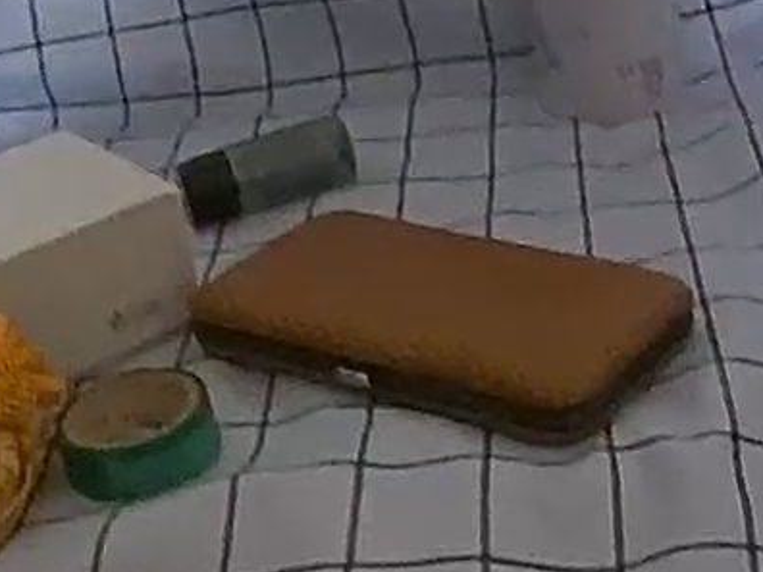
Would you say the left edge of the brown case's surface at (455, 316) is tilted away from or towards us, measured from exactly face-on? Away.
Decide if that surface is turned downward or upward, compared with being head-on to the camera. Up.
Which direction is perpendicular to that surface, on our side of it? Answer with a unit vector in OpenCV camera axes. (-0.17, -0.87, -0.47)
